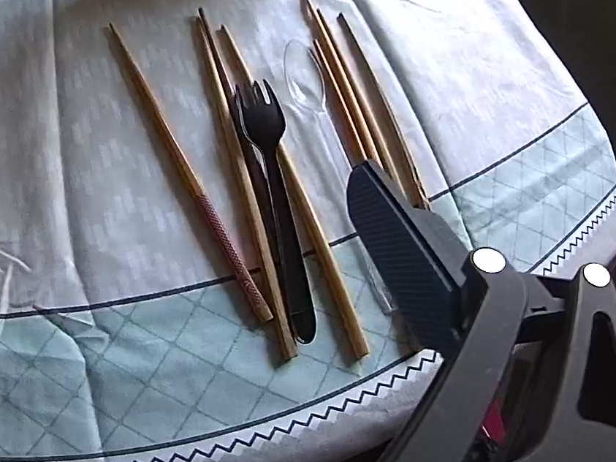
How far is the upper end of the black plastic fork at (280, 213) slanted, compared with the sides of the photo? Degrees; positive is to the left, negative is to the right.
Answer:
11
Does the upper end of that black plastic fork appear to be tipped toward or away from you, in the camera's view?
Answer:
away from me
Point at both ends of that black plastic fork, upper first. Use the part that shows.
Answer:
(252, 82) and (303, 343)
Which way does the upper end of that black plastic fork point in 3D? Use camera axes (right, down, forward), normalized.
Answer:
x=-0.22, y=-0.96, z=0.19
